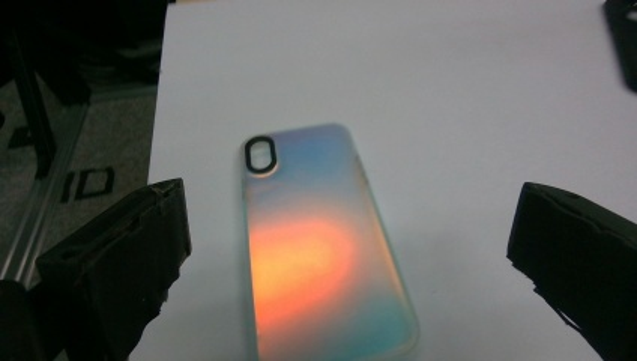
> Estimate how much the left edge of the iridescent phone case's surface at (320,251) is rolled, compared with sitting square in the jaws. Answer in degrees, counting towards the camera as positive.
0
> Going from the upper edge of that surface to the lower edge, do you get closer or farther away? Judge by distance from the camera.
closer
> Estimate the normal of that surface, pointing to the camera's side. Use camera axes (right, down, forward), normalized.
x=-0.01, y=-0.60, z=-0.80
